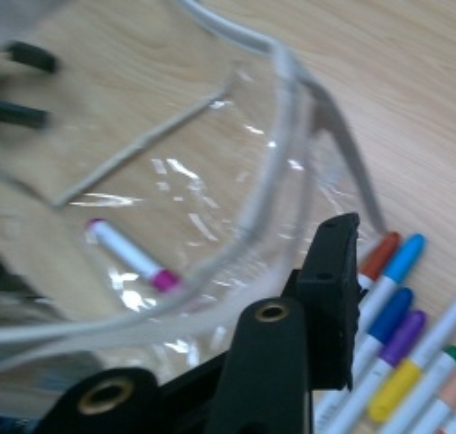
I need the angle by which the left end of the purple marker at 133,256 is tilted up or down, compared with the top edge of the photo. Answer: 38° up.
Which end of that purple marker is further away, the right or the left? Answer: The left end.
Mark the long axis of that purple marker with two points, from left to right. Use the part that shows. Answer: 88,222 and 174,288
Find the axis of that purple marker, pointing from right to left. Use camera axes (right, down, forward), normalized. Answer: (-0.71, -0.53, 0.47)
